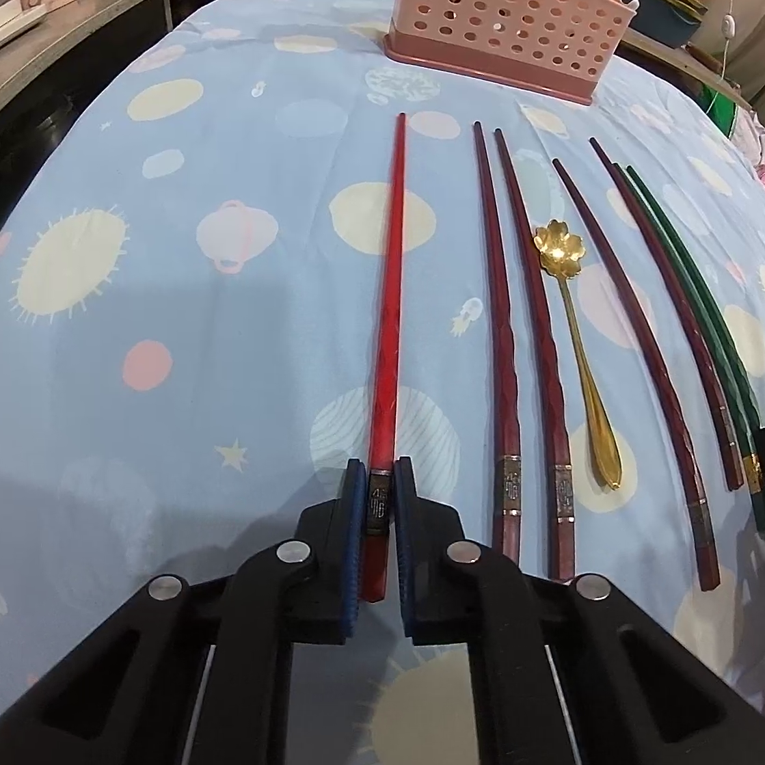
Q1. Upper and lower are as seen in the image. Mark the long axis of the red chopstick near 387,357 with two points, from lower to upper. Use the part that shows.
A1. 372,602 and 401,113

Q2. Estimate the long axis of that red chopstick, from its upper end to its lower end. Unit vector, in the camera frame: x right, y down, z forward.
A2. [-0.06, 0.91, -0.42]

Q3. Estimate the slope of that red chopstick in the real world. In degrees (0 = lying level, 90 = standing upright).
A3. 1 deg

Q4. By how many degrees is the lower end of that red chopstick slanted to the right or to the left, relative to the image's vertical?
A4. 3 deg left

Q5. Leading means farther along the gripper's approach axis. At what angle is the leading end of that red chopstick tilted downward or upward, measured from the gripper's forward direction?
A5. 47 deg up

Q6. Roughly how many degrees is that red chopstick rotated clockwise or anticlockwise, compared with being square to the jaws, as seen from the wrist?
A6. 5 deg clockwise

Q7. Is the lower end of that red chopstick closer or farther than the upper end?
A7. closer

